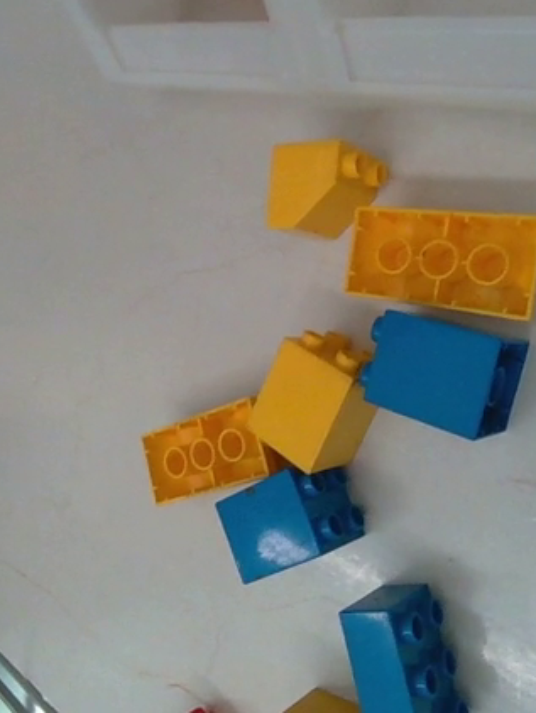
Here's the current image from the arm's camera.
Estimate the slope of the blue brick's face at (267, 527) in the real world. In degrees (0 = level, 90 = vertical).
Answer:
0 degrees
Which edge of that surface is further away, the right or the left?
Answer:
the left edge
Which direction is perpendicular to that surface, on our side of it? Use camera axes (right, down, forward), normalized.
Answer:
[-0.58, 0.02, -0.82]
